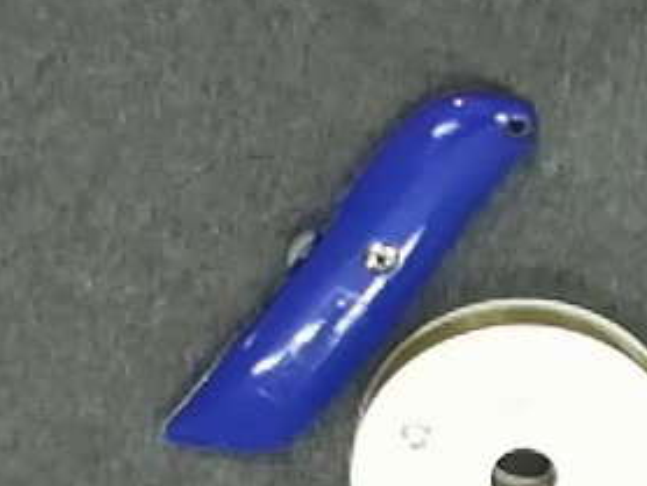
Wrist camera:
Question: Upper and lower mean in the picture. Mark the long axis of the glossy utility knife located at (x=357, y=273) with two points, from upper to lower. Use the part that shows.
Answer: (x=503, y=80) and (x=209, y=469)

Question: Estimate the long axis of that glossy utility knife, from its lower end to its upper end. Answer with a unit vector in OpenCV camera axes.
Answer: (0.56, -0.77, -0.31)

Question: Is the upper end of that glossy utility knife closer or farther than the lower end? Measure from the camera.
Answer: Closer

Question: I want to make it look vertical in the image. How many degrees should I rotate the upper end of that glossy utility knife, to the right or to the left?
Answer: Turn it to the left by 37 deg

